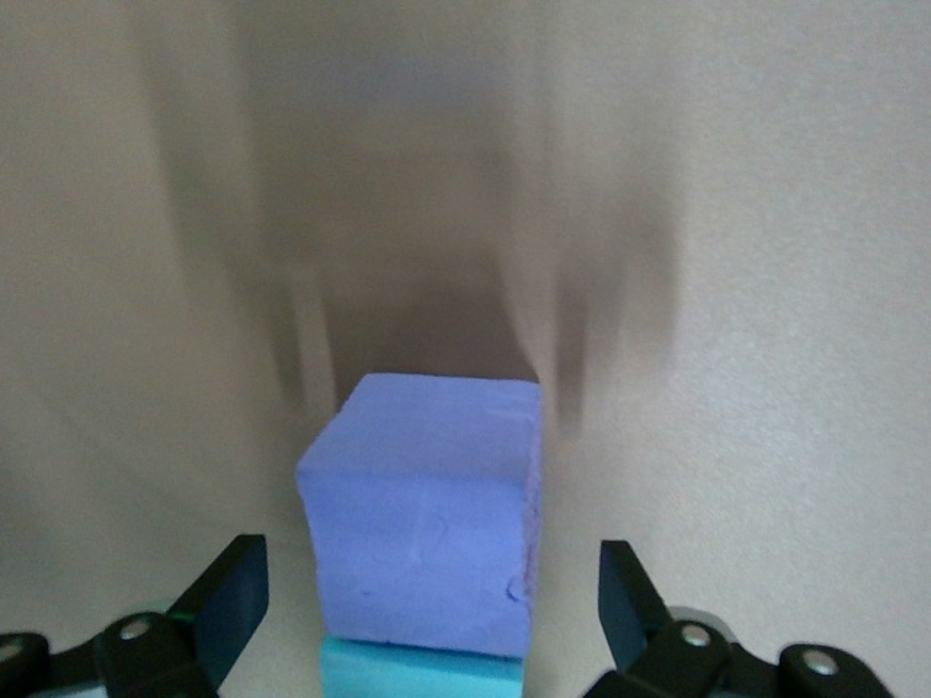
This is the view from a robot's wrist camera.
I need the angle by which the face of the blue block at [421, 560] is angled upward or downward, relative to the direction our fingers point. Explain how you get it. Normal (right, down, forward): (-0.15, 0.39, -0.91)
Fingers: (0.01, -0.08, 1.00)
Result: down by 19°
